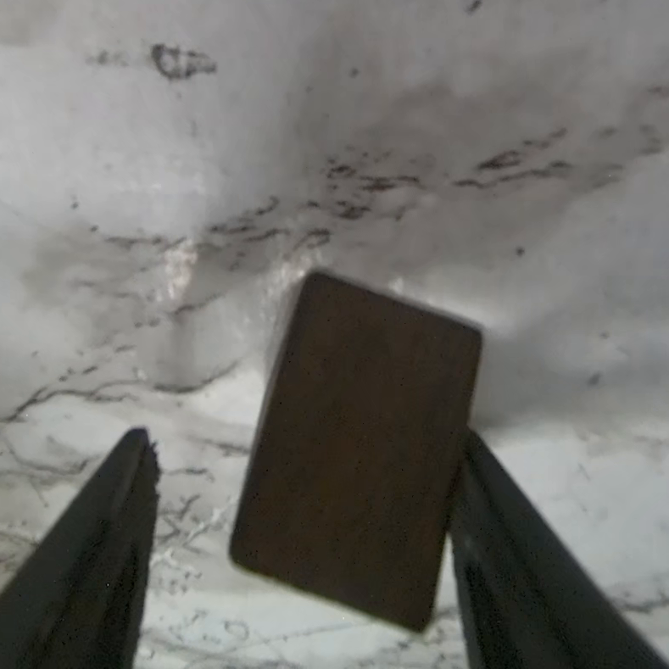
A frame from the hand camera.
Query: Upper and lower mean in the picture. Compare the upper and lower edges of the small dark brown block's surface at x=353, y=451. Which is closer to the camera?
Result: Upper
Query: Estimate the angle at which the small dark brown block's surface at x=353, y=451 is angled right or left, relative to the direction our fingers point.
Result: Right by 1°
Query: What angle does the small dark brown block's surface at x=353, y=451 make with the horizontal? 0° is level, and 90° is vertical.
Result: 34°
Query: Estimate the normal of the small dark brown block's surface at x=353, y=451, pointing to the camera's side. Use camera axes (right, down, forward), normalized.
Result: x=0.07, y=0.16, z=-0.98
